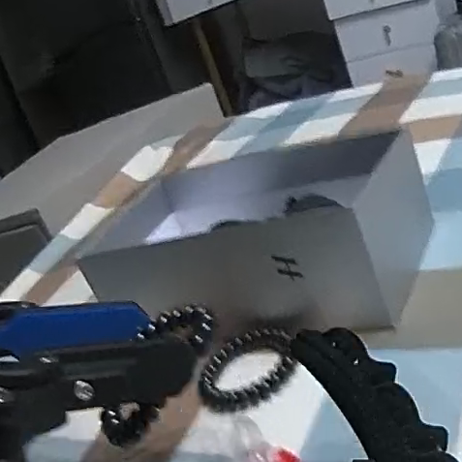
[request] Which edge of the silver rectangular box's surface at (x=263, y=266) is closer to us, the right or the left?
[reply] Right
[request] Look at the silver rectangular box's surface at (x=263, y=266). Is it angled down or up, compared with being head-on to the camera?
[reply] Down
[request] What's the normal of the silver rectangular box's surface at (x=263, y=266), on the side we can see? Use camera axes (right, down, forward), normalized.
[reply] [-0.46, 0.50, -0.73]
